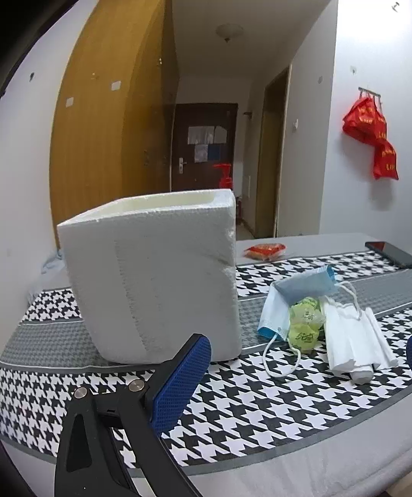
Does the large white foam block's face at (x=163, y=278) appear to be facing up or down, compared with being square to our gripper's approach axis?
Down
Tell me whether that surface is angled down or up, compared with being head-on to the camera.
Down
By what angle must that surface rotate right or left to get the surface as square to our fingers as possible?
Turn it left by 20 deg
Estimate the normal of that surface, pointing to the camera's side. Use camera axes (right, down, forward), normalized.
(-0.05, 0.32, -0.94)
